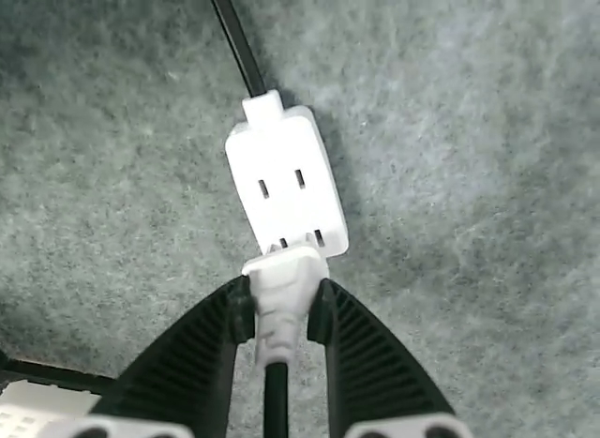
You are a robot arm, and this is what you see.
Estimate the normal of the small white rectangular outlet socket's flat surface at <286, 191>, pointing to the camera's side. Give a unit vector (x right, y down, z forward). (-0.02, 0.43, -0.90)
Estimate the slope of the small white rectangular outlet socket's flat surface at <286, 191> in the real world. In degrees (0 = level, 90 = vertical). 1 degree
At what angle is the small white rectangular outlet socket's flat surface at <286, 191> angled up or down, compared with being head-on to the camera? down by 22 degrees
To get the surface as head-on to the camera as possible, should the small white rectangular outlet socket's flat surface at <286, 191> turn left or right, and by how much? turn it right by 3 degrees
